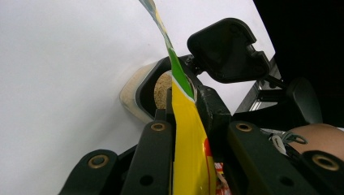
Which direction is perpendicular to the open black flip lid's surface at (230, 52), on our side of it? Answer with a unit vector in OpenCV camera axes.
x=-0.52, y=0.75, z=-0.40
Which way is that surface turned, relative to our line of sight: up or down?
down
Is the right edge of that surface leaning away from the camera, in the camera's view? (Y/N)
N
